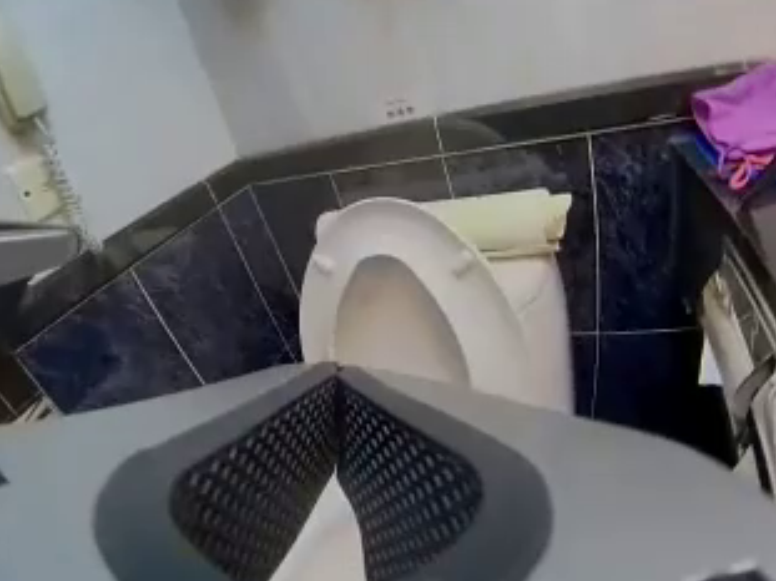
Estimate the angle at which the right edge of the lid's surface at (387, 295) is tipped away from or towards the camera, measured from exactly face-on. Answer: Towards by 26°.
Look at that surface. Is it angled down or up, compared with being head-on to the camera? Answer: Down.
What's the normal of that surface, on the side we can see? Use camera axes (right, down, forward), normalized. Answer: (-0.39, 0.47, -0.80)
